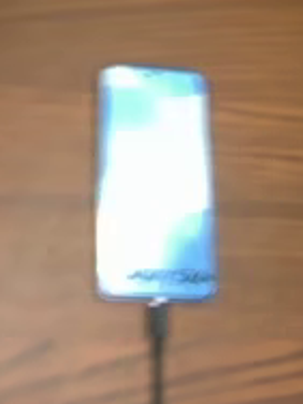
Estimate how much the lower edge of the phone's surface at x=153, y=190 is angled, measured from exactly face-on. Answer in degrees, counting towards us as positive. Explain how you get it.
Normal (right, down, forward): [0.27, -0.20, -0.94]
Result: 13
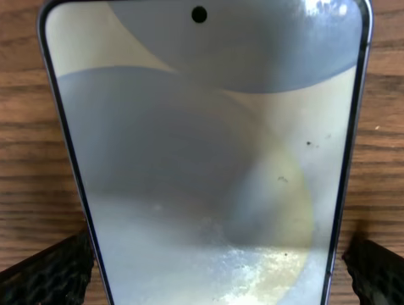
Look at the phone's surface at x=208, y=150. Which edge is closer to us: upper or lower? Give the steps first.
Normal (right, down, forward): [-0.10, 0.38, -0.92]
Result: the upper edge
